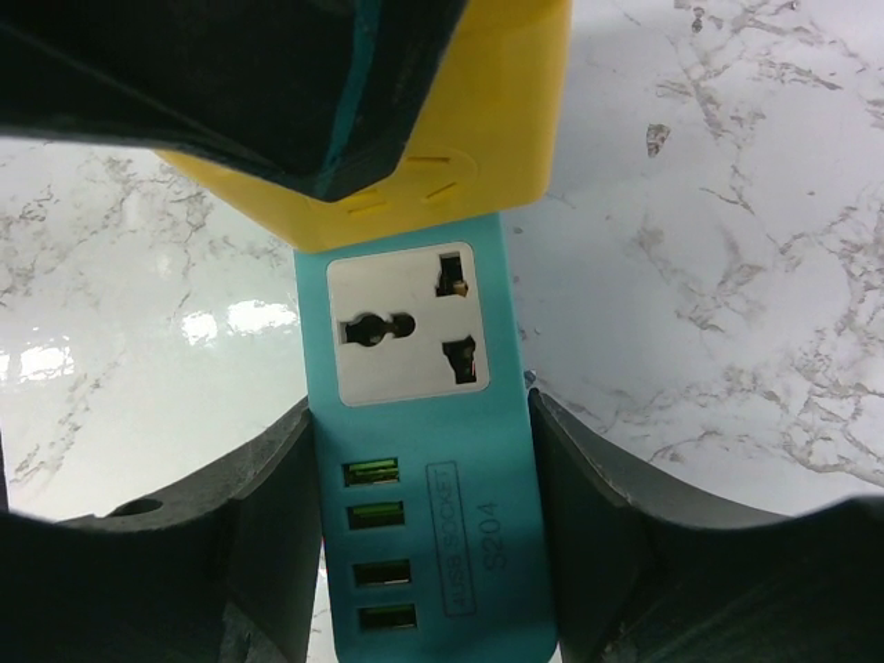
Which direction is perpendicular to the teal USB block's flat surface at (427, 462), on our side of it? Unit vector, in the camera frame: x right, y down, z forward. (-0.06, -0.06, -1.00)
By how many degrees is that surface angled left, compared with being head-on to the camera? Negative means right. 5
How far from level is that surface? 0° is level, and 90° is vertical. 2 degrees
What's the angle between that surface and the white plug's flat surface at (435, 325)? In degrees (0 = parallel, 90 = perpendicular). 0 degrees
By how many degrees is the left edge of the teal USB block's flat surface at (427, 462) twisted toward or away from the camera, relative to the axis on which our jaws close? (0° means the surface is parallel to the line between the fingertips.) 4 degrees away
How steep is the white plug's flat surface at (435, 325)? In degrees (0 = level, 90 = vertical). 2 degrees
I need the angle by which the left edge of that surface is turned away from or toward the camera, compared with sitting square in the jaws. 4 degrees away
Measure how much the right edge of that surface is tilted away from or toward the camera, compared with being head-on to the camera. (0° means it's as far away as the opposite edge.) 5 degrees toward
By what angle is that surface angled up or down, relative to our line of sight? 4 degrees up
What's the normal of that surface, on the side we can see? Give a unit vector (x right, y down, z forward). (-0.07, -0.06, -1.00)
